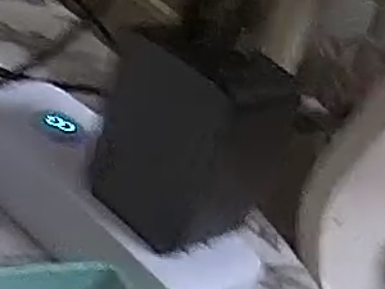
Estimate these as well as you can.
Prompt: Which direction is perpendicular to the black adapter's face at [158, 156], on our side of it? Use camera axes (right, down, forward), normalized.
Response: (-0.60, 0.24, -0.76)

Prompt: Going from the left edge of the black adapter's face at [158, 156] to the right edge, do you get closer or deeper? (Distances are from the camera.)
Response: closer

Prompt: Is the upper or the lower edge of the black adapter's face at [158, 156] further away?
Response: lower

